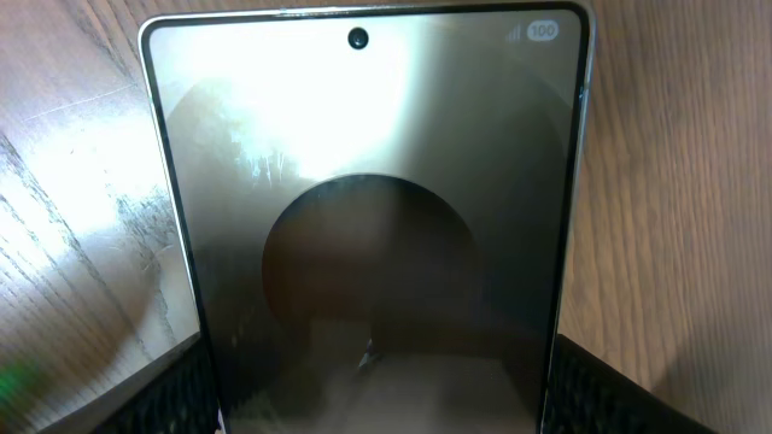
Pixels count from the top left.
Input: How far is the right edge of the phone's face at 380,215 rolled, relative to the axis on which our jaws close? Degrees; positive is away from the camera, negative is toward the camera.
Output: -2
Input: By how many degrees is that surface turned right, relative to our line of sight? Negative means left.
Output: -3
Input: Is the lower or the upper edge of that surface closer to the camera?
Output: the upper edge
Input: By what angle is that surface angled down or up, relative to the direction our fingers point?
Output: up by 8°
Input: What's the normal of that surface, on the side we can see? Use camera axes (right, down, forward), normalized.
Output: (-0.04, 0.31, -0.95)
